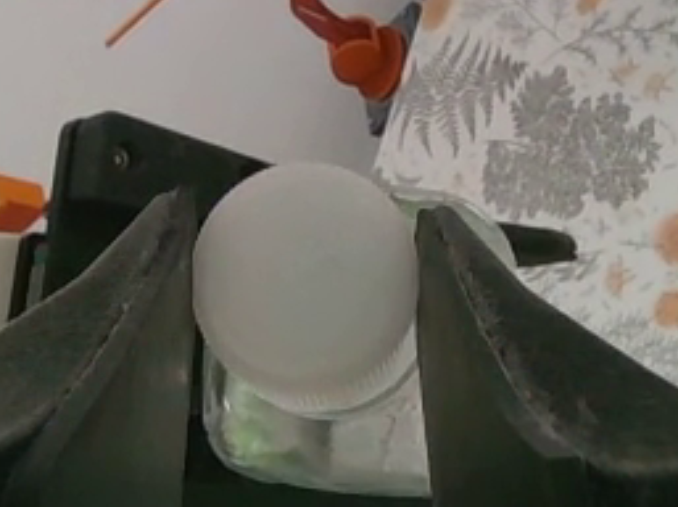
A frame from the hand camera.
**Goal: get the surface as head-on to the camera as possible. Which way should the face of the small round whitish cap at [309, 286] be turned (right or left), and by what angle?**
0°.

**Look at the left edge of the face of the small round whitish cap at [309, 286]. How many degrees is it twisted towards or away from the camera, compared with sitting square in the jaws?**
Towards the camera by 1°.

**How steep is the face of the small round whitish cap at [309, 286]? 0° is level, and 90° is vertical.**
61°.

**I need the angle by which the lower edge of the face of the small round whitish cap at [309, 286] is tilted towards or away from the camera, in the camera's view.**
Away from the camera by 7°.

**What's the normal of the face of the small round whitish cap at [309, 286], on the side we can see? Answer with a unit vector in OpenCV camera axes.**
(0.03, 0.10, -0.99)

